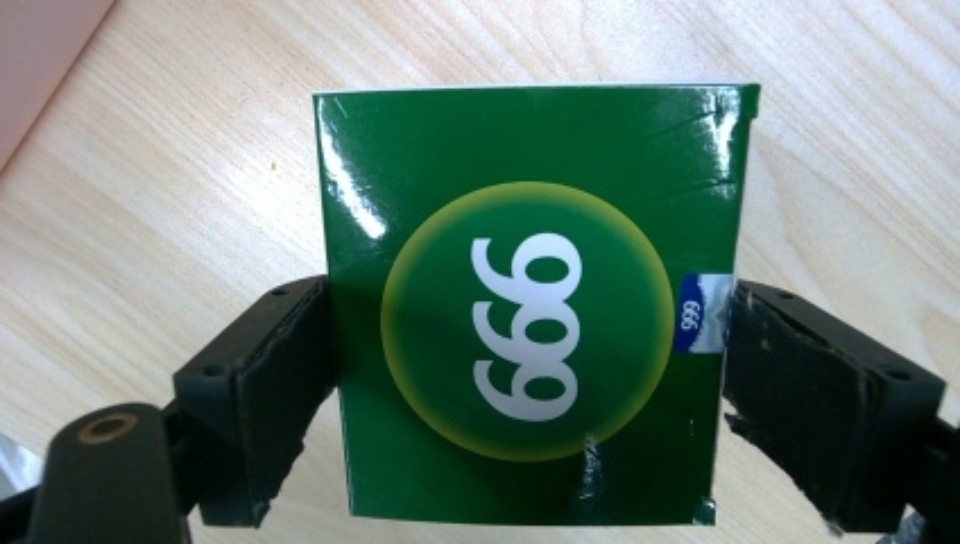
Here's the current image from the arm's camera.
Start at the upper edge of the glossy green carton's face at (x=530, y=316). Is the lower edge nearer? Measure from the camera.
No
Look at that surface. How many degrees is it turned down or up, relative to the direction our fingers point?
4 degrees up
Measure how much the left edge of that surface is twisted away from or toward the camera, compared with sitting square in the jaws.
4 degrees away
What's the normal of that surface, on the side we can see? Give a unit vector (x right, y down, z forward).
x=-0.06, y=0.23, z=-0.97
